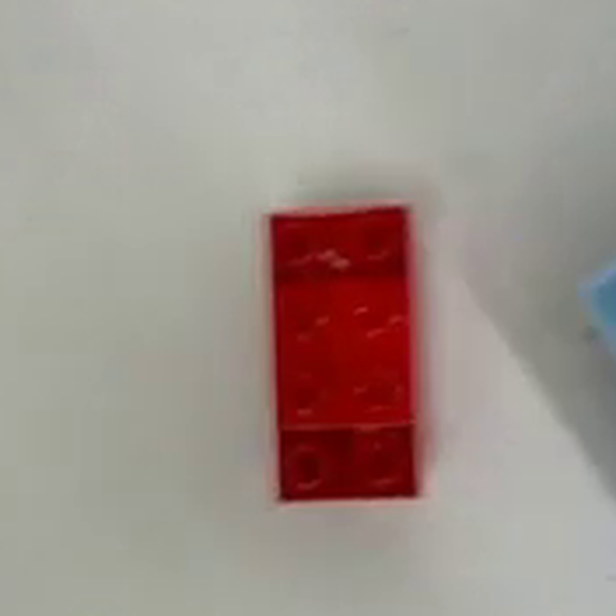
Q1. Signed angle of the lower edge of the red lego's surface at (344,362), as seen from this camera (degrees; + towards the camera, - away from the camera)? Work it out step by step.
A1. Normal (right, down, forward): [-0.16, -0.09, -0.98]
Result: 3

